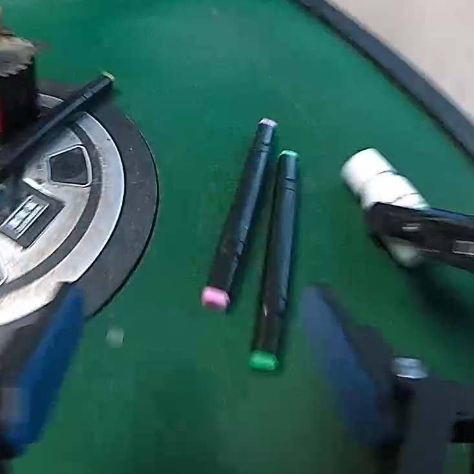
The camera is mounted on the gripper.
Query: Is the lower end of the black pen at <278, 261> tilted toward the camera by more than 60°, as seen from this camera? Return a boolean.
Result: False
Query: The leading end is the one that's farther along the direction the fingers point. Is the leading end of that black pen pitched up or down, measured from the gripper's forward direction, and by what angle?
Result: 33° up.
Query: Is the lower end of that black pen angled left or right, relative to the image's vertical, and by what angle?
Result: 8° left.
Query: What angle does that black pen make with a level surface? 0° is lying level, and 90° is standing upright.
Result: 1°.
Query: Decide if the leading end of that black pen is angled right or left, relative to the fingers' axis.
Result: Right.
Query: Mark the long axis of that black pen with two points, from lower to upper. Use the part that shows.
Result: <261, 370> and <290, 150>
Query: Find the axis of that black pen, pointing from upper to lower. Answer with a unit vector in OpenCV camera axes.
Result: [-0.17, 0.80, -0.57]
